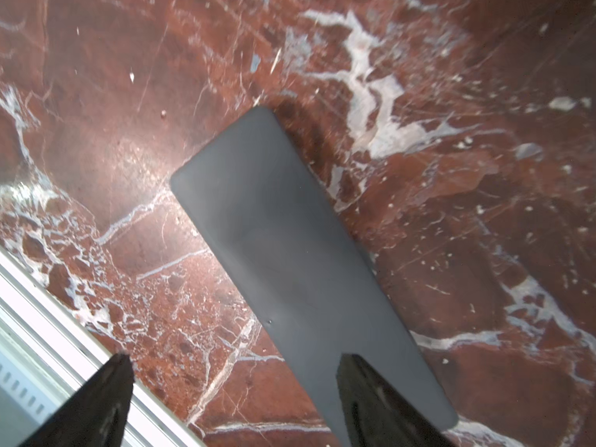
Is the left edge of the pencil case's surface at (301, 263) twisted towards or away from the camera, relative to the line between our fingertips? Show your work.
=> Normal (right, down, forward): (0.01, 0.28, -0.96)
Line between the fingertips: (0.97, 0.00, 0.23)
Result: Away
